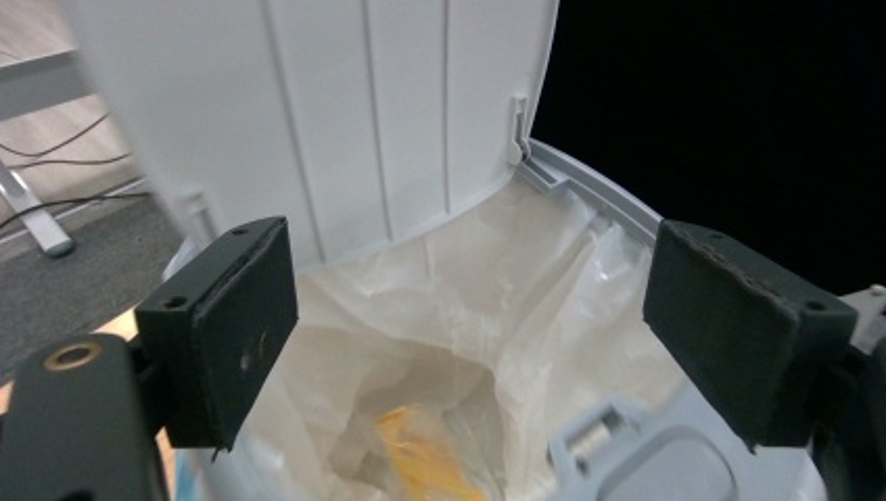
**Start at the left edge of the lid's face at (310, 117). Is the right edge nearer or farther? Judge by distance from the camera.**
farther

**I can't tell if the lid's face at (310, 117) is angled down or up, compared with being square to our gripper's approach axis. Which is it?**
down

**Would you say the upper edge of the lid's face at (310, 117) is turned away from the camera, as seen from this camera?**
no

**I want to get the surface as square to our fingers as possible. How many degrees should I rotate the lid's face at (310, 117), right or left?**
turn it 36° left

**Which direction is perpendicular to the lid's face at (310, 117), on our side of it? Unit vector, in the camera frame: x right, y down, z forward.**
x=0.55, y=0.54, z=-0.64

